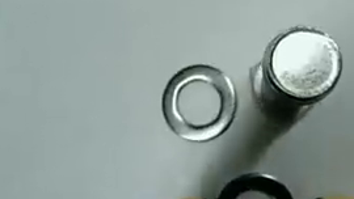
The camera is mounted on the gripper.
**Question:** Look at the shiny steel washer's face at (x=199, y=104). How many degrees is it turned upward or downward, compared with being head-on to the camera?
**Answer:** 1 degree up

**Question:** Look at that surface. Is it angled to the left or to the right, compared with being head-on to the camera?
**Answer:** Left

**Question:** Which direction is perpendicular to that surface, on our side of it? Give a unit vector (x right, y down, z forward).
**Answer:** (-0.30, -0.04, -0.95)

